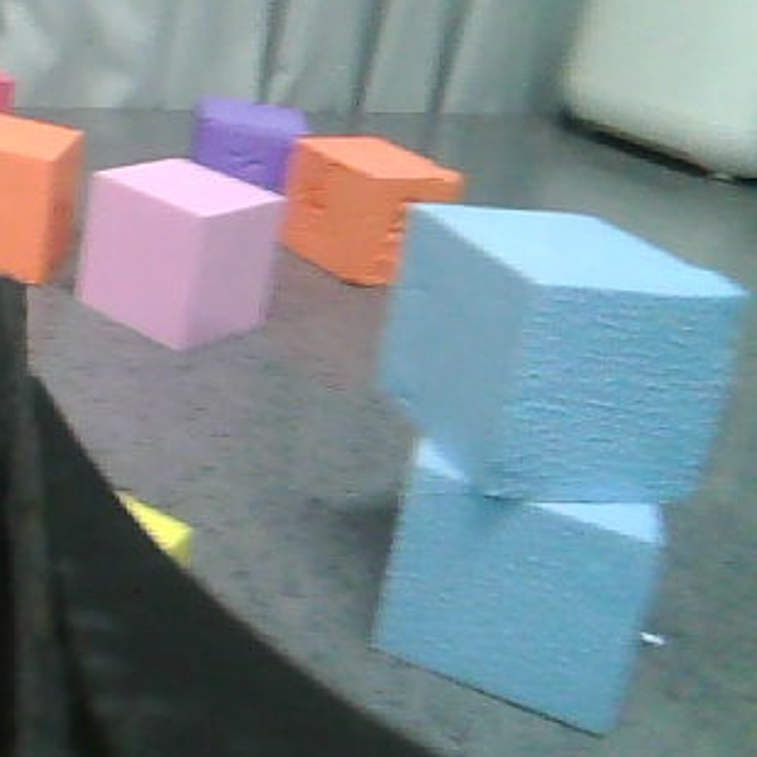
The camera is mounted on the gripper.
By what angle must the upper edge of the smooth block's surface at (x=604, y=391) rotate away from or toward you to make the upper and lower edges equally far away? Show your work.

Normal (right, down, forward): (0.27, 0.48, -0.83)
Result: turn it 32° away from me

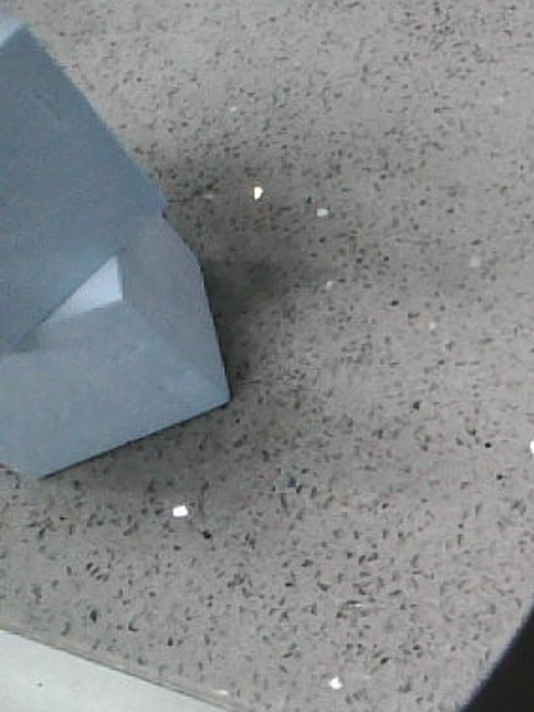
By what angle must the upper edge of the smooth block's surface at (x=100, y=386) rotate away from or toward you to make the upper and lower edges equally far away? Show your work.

Normal (right, down, forward): (0.18, 0.78, -0.61)
Result: turn it 53° away from me

